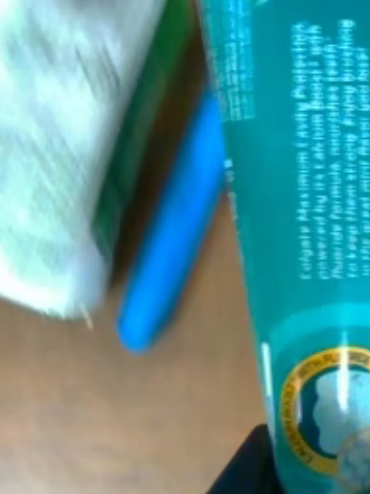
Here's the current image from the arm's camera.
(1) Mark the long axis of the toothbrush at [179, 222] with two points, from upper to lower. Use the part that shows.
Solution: [224, 96] and [133, 351]
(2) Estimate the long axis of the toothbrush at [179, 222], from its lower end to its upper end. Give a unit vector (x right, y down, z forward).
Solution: x=0.32, y=-0.93, z=-0.18
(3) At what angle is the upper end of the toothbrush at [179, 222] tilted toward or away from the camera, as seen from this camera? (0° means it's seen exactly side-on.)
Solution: Toward by 9 degrees
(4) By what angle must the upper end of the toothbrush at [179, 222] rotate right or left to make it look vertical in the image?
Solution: Turn it left by 20 degrees
